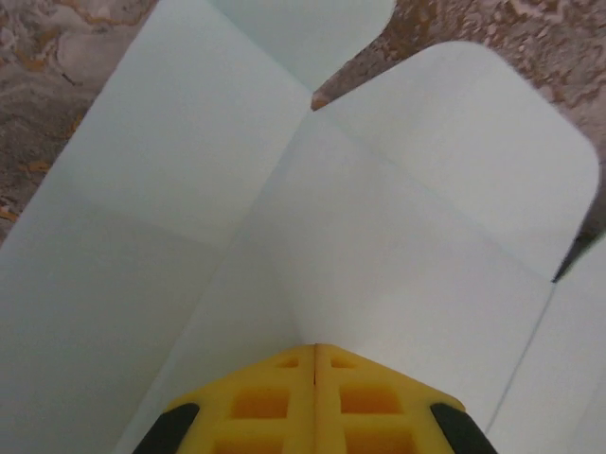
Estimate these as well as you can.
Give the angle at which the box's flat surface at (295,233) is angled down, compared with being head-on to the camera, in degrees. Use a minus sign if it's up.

5

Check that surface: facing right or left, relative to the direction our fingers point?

right

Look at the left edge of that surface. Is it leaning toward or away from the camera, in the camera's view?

toward

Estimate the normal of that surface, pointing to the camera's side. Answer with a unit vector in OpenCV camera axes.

[0.29, 0.07, -0.96]

